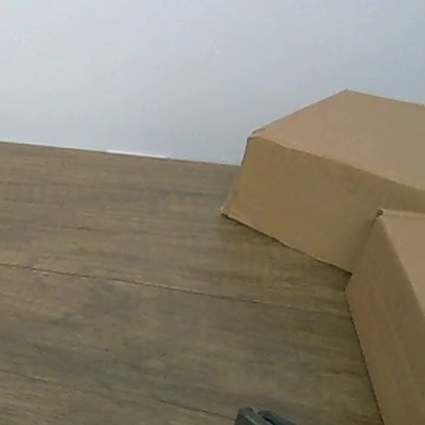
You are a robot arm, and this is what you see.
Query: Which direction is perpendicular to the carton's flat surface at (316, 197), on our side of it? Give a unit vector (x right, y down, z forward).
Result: x=-0.55, y=0.36, z=-0.75
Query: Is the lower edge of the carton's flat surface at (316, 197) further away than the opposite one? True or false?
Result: true
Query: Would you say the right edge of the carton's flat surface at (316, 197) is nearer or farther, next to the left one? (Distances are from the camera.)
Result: nearer
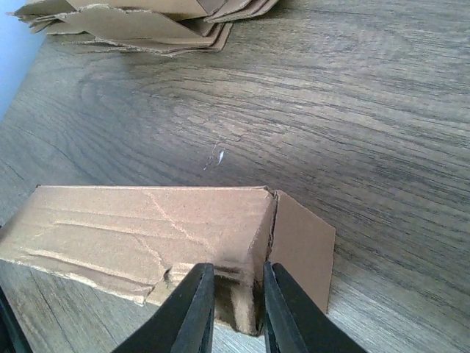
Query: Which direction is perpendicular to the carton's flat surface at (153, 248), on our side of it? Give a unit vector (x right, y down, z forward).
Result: x=-0.45, y=-0.51, z=-0.73
